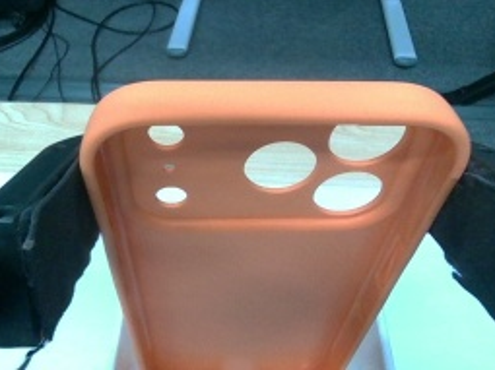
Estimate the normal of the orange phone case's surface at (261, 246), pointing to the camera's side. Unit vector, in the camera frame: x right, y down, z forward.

[0.04, 0.68, -0.74]

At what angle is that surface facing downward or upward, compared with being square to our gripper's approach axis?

downward by 18°

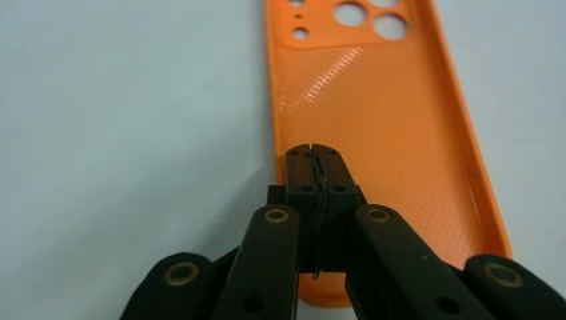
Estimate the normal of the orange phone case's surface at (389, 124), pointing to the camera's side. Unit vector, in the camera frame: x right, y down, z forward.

[-0.02, -0.33, -0.94]

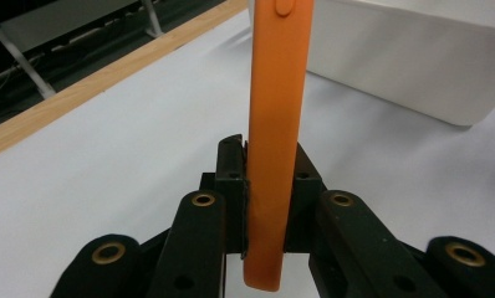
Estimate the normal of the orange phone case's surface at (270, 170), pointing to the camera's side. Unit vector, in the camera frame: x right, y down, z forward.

[-0.08, 0.34, -0.94]

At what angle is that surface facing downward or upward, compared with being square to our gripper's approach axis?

downward by 3°

